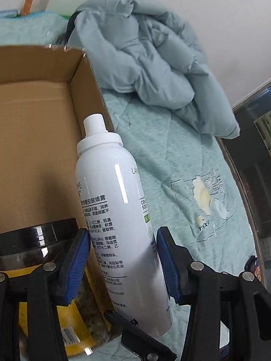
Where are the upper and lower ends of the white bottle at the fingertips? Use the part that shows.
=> (89, 115) and (155, 338)
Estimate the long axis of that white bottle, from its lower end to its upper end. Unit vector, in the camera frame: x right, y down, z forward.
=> (-0.28, -0.95, 0.12)
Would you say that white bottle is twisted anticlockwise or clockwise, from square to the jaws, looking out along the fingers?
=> Anticlockwise.
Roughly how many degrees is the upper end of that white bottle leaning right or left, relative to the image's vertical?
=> 16° left.
